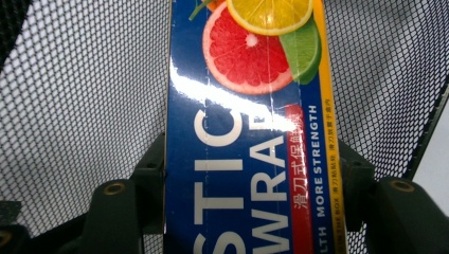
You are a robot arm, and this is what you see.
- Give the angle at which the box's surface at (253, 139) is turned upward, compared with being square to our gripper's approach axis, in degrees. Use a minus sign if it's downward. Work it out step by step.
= Normal (right, down, forward): [-0.07, -0.17, -0.98]
Fingers: [-0.01, -0.31, 0.95]
Result: 28
